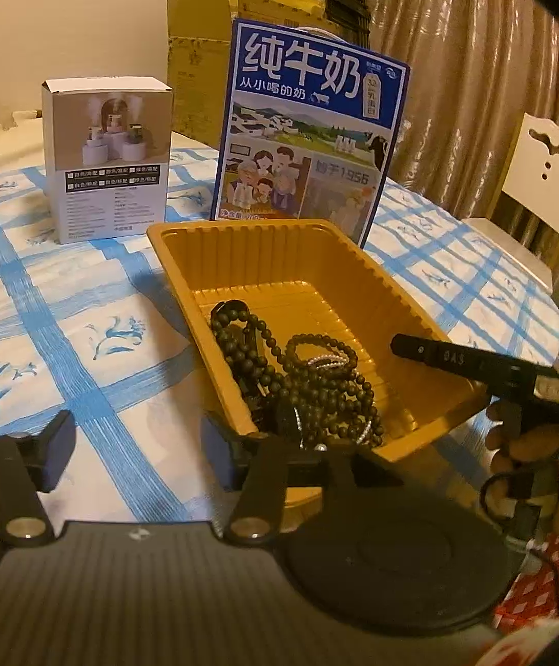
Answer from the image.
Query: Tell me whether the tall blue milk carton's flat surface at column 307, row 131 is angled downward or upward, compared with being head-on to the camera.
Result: Downward.
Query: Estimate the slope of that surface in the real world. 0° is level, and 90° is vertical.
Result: 89 deg.
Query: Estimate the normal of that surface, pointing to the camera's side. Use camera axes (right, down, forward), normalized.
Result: x=0.04, y=0.64, z=-0.77
